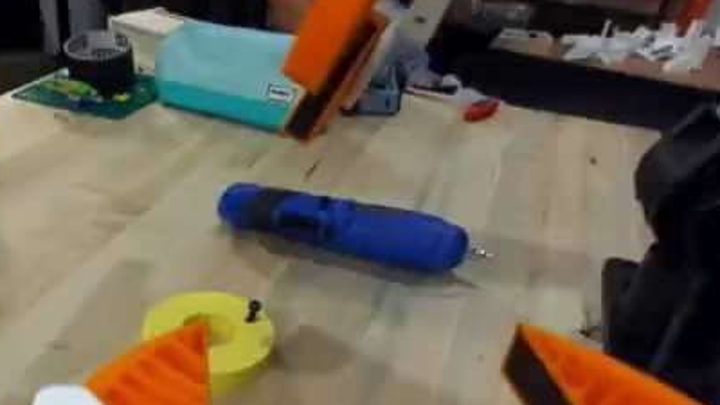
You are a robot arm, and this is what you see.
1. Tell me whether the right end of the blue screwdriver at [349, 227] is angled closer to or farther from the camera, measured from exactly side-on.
Closer to the camera.
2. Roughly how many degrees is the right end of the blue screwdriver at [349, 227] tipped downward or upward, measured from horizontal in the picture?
Downward by 12°.
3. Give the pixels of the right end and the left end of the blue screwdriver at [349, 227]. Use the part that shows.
[489, 258] and [220, 199]
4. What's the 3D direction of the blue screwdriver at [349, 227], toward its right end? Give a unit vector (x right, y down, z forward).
x=0.96, y=0.22, z=-0.16
